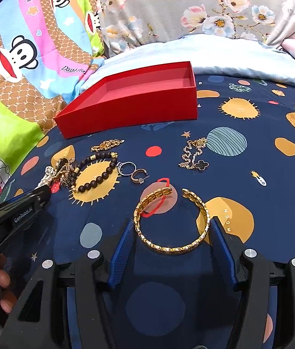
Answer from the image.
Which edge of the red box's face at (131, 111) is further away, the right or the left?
left
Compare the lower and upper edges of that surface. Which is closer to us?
upper
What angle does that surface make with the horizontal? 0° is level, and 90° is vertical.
88 deg
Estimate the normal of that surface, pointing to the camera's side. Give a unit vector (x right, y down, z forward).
x=-0.15, y=0.73, z=-0.67
